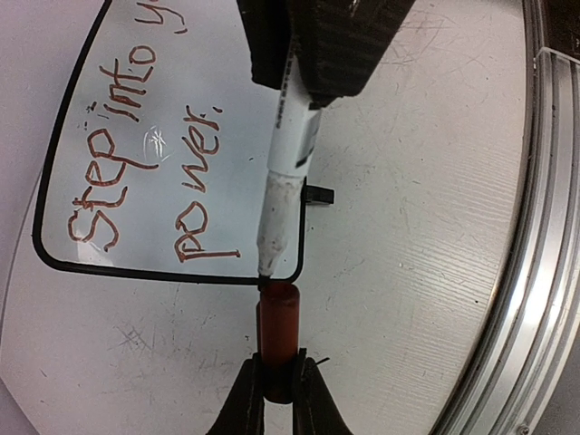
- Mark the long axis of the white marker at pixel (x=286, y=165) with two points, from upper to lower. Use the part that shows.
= (x=305, y=52) and (x=266, y=277)
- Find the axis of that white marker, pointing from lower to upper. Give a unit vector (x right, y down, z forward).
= (0.17, -0.89, -0.43)
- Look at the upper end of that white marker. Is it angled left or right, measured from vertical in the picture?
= right
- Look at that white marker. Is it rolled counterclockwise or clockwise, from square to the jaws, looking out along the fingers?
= clockwise
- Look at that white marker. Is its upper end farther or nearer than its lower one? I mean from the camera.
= nearer
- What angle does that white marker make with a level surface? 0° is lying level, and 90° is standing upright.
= 33°
